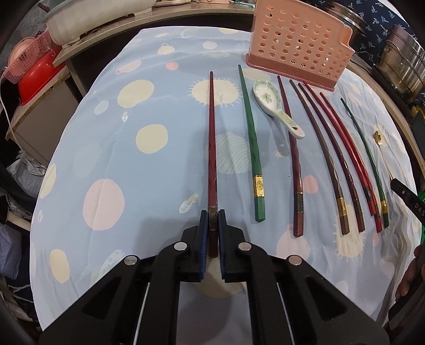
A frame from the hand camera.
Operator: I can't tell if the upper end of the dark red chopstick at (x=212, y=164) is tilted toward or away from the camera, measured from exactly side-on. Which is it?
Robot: Away from the camera
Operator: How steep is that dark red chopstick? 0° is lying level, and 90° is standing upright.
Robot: 2°
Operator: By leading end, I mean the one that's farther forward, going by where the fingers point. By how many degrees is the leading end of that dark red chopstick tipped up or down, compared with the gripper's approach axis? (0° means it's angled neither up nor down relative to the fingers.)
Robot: 48° up
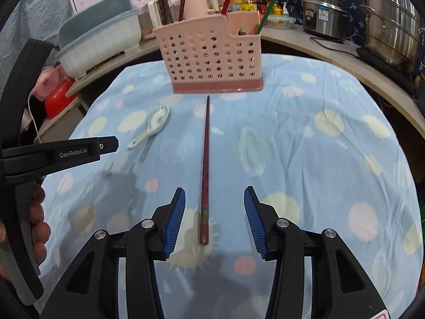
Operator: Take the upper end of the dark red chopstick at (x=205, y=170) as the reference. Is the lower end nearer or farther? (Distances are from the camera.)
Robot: Nearer
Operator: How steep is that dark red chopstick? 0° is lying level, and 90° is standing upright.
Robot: 2°
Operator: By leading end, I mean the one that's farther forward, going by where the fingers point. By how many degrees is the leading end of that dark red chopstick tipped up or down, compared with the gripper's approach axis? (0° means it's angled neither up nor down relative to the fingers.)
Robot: 35° up
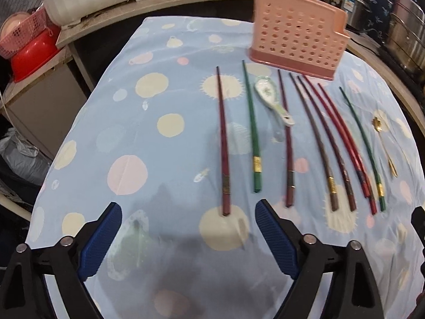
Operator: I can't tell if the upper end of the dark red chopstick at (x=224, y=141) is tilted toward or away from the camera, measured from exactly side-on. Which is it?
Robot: Away from the camera
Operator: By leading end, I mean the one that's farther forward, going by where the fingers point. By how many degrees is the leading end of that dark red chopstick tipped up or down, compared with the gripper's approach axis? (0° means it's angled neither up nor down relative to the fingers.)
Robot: 43° up
